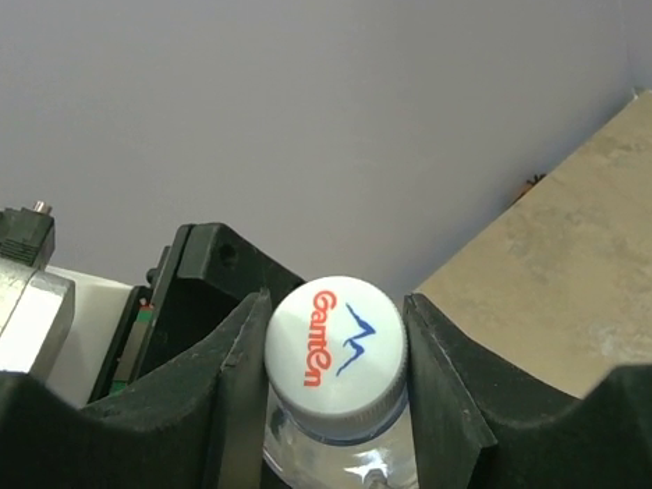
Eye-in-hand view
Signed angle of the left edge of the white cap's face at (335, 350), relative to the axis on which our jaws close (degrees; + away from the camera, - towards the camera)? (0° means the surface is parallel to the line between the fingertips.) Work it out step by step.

Normal (right, down, forward): x=-0.08, y=-0.48, z=-0.87
Line between the fingertips: x=1.00, y=0.00, z=-0.02
Result: 3

